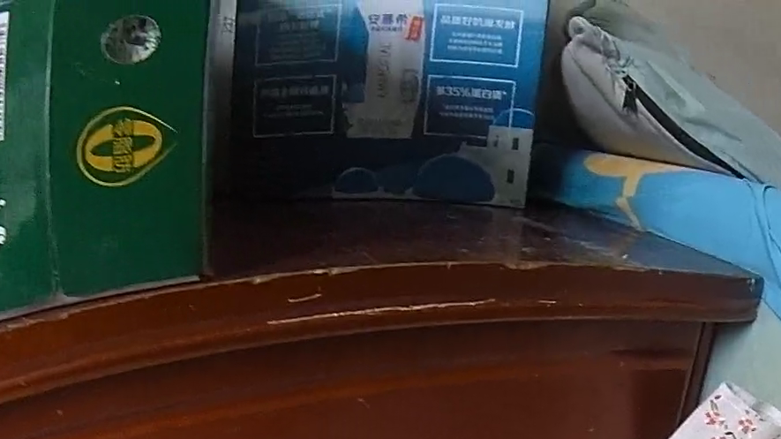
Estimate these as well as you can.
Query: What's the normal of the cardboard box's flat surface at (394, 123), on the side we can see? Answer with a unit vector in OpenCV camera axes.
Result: [-0.11, 0.14, -0.98]
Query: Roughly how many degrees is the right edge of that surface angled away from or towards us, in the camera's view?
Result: 6 deg towards
